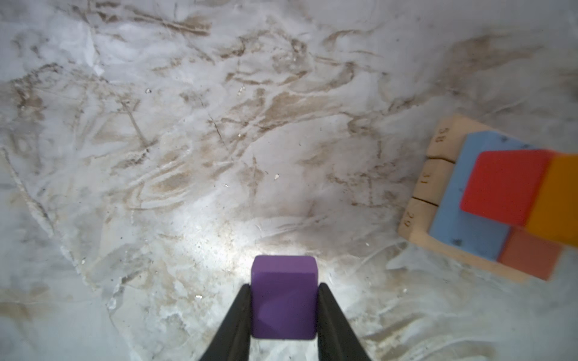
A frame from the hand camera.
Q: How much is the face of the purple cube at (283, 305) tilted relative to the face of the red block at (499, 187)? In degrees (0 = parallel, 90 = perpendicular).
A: 89°
